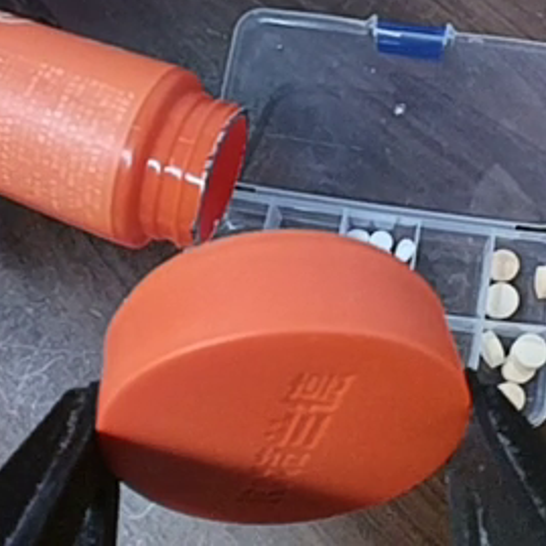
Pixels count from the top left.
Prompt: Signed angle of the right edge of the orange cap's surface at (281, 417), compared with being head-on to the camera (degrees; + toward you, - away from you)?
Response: -9

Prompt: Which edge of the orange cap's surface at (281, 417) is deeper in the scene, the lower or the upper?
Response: Lower.

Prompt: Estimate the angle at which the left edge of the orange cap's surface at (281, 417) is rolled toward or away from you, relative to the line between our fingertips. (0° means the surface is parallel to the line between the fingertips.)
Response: 5 degrees toward.

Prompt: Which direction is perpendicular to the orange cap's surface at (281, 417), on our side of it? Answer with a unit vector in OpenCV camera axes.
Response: [0.09, 0.63, -0.77]

